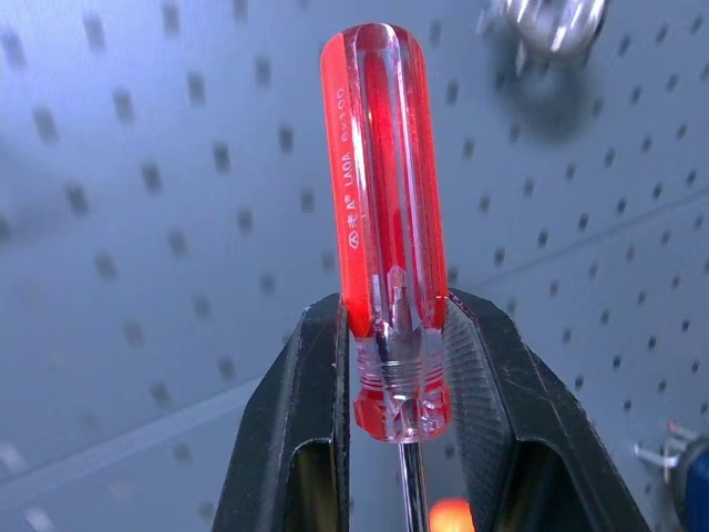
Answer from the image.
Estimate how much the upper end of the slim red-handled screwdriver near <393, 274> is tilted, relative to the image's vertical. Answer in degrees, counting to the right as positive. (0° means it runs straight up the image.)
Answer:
-6
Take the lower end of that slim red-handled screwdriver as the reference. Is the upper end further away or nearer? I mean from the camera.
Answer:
Nearer.
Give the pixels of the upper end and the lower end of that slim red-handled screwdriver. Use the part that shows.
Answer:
<367, 24> and <417, 531>
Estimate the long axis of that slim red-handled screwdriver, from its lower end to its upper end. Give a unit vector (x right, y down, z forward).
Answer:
(-0.11, -0.98, -0.14)
